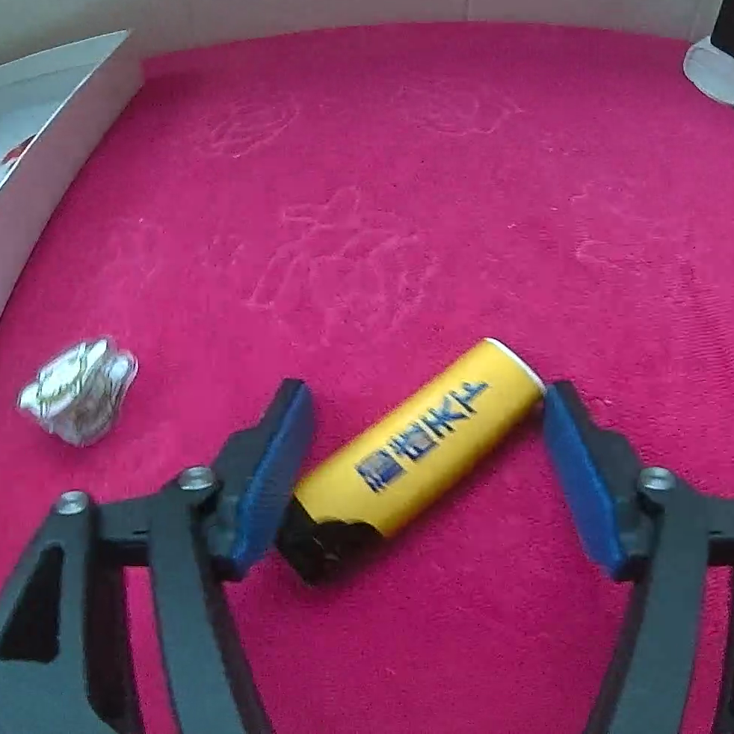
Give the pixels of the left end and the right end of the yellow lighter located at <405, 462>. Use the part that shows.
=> <285, 558> and <519, 357>
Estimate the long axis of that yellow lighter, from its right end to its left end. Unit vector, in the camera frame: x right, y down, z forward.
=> x=-0.77, y=0.60, z=-0.23
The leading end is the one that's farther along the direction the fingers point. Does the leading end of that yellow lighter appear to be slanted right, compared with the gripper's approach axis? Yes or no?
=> Yes.
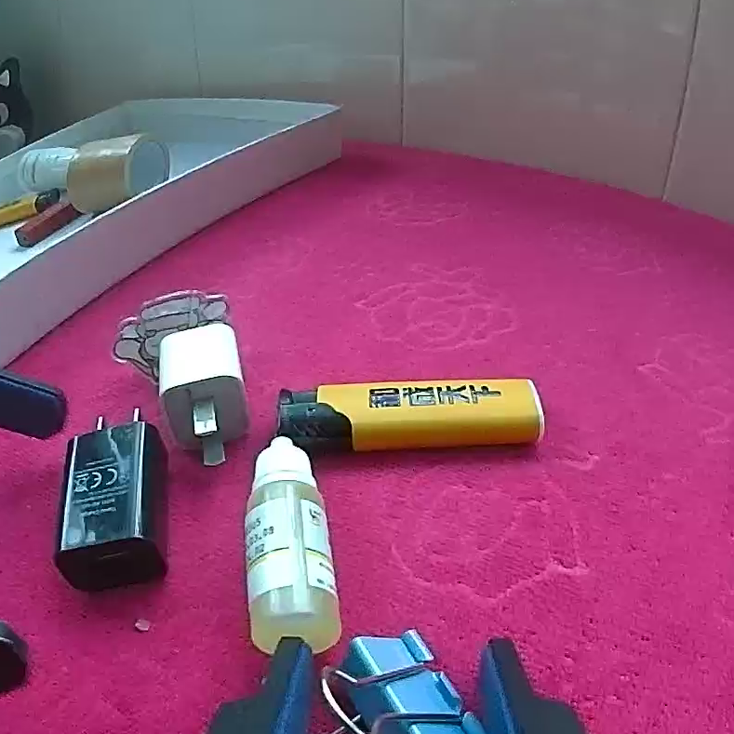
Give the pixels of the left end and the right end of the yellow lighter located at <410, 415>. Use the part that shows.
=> <277, 420> and <543, 412>
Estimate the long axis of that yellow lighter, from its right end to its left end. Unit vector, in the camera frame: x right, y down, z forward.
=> x=-1.00, y=0.04, z=0.03
